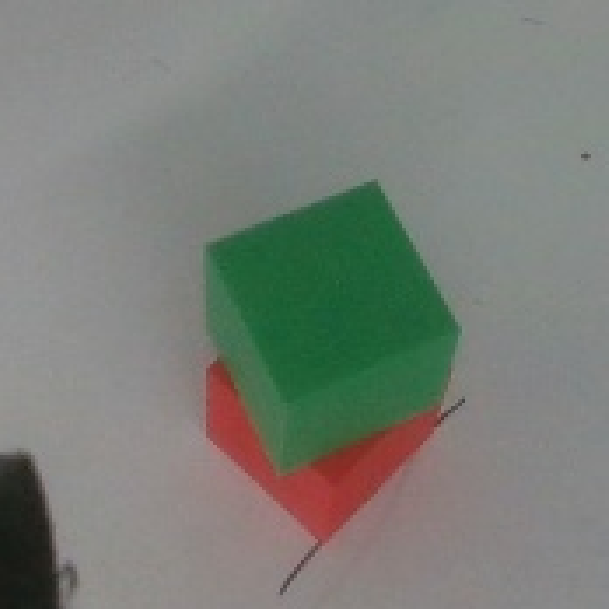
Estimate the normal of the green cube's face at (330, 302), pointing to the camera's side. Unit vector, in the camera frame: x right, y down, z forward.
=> x=0.04, y=-0.40, z=-0.92
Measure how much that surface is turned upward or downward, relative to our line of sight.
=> Up by 23°
